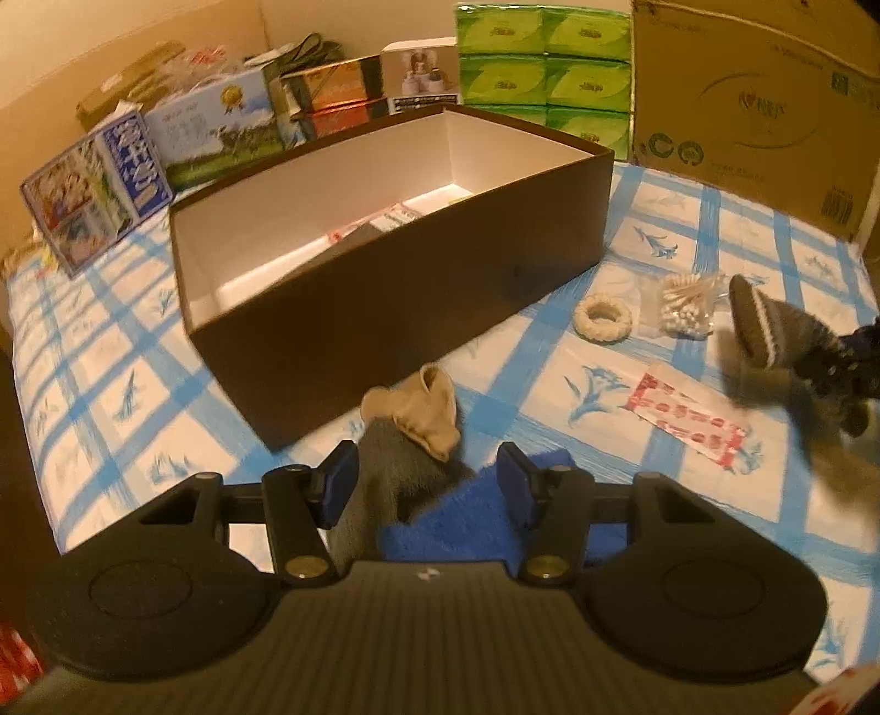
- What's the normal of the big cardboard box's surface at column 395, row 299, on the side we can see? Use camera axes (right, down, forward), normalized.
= x=0.57, y=0.57, z=-0.59
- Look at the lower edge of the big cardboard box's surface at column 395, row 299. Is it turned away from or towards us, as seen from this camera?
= Away.
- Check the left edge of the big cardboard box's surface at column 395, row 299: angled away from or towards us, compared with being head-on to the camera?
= Towards.
